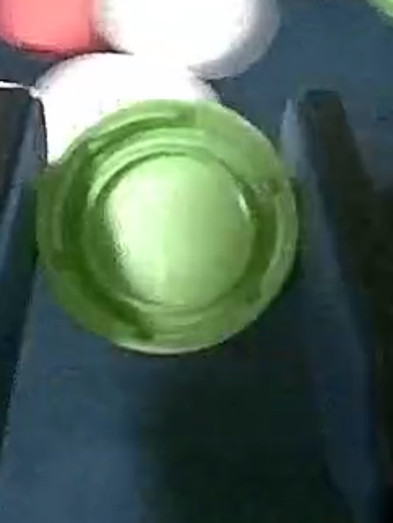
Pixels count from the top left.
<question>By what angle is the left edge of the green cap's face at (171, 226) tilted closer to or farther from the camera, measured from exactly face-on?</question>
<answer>Farther by 7°.</answer>
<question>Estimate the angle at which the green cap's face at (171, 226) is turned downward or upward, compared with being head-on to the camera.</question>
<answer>Down by 4°.</answer>
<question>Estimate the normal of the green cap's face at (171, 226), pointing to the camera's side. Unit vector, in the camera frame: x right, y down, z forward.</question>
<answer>x=-0.09, y=0.10, z=-0.99</answer>
